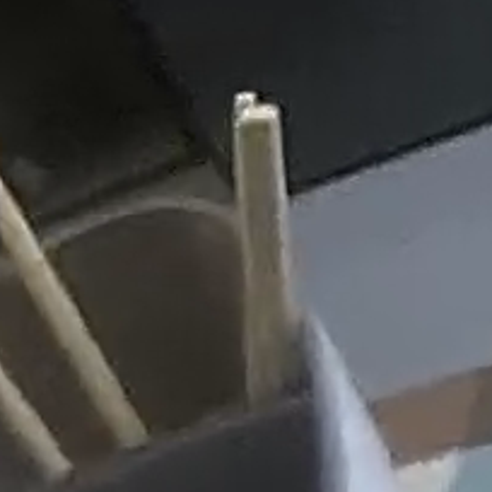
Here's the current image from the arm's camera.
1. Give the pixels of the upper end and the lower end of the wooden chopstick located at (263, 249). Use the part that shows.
(255, 94) and (273, 404)
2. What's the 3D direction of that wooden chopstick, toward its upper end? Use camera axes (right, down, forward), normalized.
(-0.06, -0.83, -0.55)
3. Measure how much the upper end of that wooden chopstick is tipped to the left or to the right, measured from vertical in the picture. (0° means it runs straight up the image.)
3 deg left.
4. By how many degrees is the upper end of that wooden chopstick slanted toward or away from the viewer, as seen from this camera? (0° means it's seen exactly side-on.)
34 deg toward.
